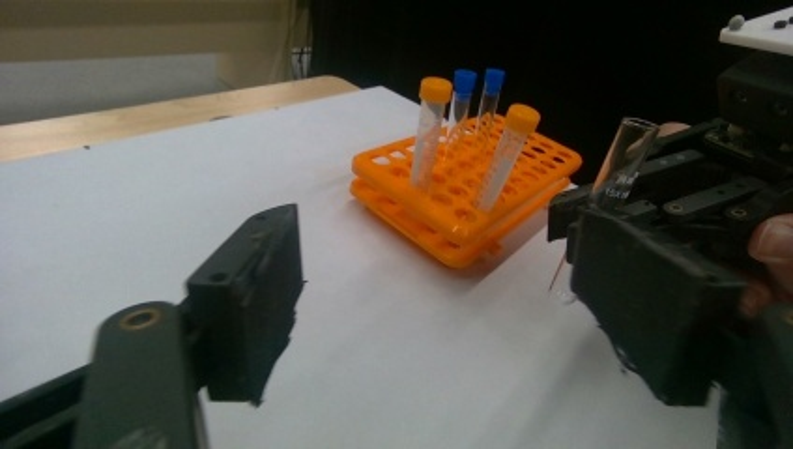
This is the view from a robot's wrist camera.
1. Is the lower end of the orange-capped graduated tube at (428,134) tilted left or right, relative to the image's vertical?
left
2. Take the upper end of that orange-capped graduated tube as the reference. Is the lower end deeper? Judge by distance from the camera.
yes
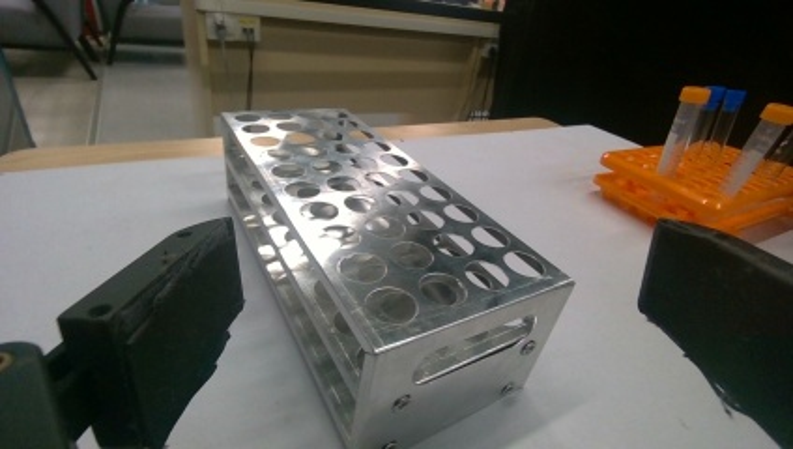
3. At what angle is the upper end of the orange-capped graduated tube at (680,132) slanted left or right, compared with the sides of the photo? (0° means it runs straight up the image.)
right by 21 degrees
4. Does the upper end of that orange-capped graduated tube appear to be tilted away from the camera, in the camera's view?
no
